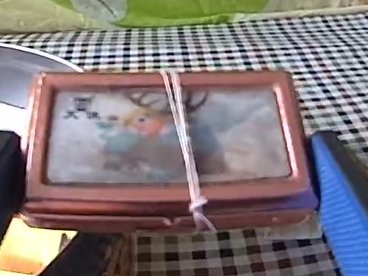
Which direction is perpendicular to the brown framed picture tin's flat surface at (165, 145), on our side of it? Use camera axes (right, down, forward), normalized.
x=0.08, y=-0.47, z=-0.88
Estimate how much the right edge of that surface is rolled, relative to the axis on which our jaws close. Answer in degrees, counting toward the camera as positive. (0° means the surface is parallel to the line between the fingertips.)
-2
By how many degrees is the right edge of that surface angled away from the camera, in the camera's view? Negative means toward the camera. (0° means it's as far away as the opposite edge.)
3
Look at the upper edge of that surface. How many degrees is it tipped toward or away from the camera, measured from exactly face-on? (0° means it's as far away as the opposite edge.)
away from the camera by 27 degrees
